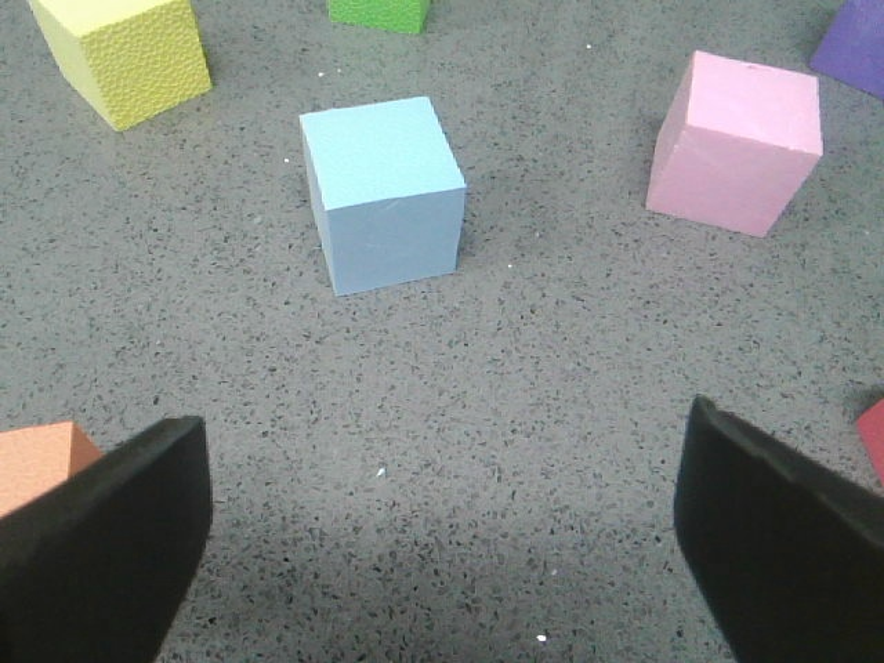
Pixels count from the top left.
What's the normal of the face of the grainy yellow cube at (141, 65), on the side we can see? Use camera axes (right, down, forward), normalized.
(0.67, 0.65, -0.35)

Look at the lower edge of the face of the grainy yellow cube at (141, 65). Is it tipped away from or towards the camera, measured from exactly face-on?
Away from the camera.

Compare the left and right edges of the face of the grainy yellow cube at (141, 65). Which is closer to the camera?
The left edge.

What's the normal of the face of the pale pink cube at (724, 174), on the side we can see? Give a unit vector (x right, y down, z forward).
(-0.30, 0.80, -0.52)

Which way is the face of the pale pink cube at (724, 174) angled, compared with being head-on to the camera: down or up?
Down.

